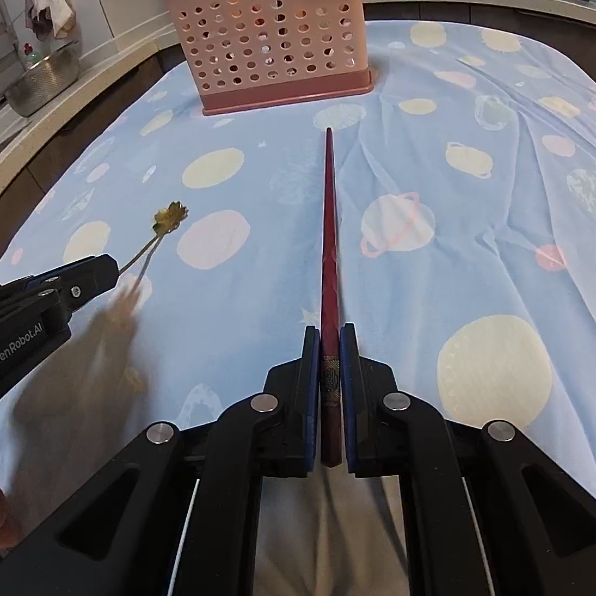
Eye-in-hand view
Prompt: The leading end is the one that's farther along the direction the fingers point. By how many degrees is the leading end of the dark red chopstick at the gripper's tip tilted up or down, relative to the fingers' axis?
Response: 26° up

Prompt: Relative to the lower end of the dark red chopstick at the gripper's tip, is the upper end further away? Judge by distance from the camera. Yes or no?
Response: Yes

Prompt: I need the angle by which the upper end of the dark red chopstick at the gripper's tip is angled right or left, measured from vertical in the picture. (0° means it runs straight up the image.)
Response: 0°

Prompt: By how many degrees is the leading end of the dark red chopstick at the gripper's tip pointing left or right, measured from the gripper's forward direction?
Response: 0°

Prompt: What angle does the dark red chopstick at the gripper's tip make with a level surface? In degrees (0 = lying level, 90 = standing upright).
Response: 9°

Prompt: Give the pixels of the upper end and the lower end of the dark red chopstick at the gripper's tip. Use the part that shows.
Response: (329, 128) and (331, 466)

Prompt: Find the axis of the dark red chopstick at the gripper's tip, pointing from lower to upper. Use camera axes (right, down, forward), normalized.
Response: [0.06, -0.75, 0.66]

